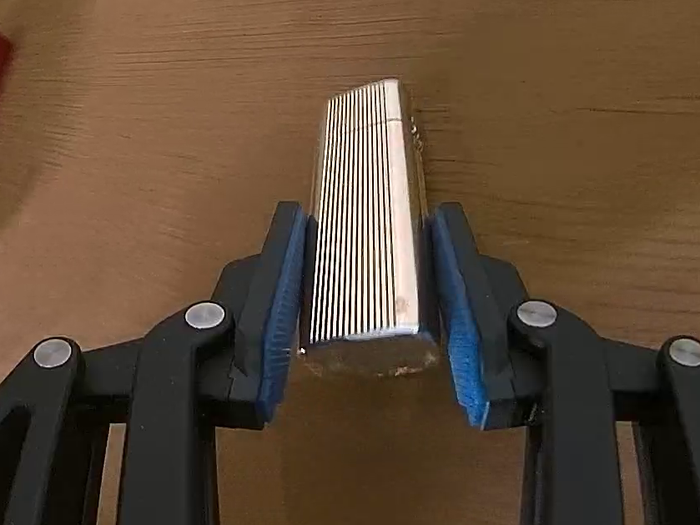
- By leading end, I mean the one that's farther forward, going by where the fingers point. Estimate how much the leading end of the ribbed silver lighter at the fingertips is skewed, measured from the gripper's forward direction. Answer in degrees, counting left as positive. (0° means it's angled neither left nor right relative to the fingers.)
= -2
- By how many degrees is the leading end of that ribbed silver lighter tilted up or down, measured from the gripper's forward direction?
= Up by 27°
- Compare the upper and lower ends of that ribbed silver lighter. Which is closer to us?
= The lower end
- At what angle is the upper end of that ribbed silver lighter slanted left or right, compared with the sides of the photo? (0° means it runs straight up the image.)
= Right by 1°
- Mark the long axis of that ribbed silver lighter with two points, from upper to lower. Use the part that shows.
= x=374, y=79 and x=366, y=374
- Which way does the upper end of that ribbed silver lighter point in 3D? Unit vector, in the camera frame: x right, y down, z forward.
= (0.05, -0.89, 0.46)
